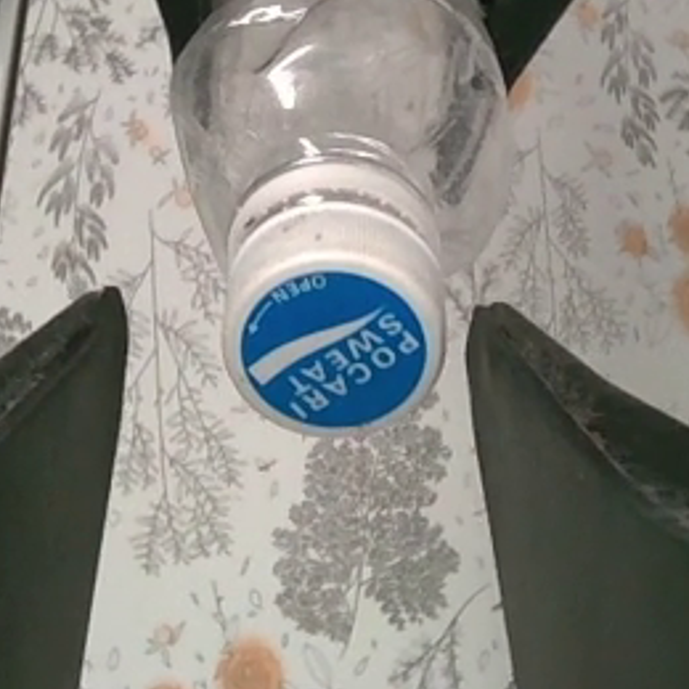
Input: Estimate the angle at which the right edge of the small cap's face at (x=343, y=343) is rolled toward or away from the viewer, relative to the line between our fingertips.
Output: 1° toward the viewer.
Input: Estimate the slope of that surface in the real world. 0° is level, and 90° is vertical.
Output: 48°.
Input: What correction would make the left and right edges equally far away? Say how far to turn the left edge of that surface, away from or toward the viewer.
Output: 0°.
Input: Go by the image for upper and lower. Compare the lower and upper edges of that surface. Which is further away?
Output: The lower edge.
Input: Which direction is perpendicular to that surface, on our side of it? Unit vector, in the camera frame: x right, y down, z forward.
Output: x=0.01, y=0.60, z=-0.80
